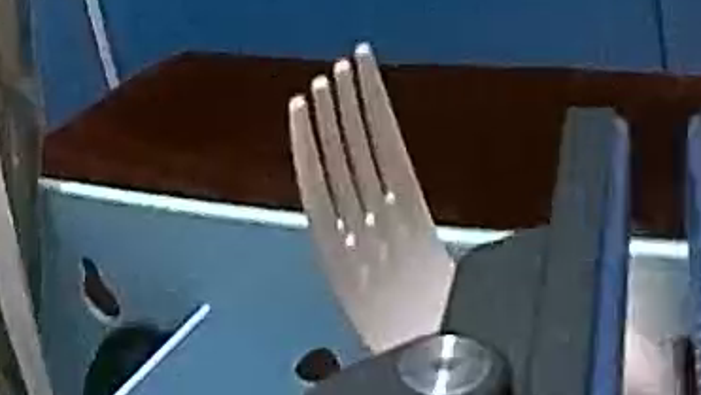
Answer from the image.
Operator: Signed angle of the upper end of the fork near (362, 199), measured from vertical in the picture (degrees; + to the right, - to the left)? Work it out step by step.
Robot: Ends: upper (328, 50); lower (400, 347)
Result: -14
